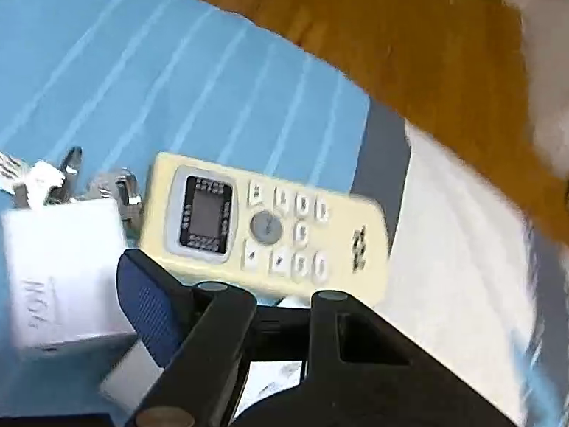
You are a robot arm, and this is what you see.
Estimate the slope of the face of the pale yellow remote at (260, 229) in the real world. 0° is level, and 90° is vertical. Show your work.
Normal (right, down, forward): (0.44, -0.38, -0.81)
Up: (0.42, -0.43, -0.80)
Result: 3°

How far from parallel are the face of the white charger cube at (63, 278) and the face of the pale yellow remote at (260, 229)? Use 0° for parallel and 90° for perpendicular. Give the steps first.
Normal (right, down, forward): (0.36, -0.48, -0.80)
Other normal: (0.44, -0.38, -0.81)
Result: 7°

